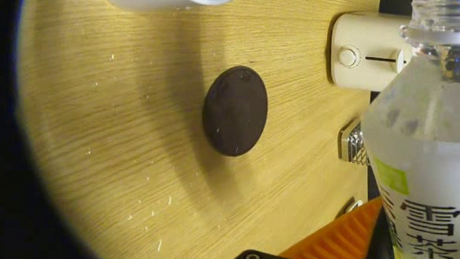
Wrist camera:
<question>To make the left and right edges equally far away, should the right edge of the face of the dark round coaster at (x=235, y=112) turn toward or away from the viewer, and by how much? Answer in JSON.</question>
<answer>{"turn": "toward", "degrees": 41}</answer>
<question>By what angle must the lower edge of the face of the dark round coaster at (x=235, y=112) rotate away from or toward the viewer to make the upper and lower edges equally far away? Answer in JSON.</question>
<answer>{"turn": "toward", "degrees": 7}</answer>
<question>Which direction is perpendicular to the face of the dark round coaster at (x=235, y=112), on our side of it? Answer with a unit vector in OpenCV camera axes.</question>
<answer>(0.64, 0.12, -0.76)</answer>
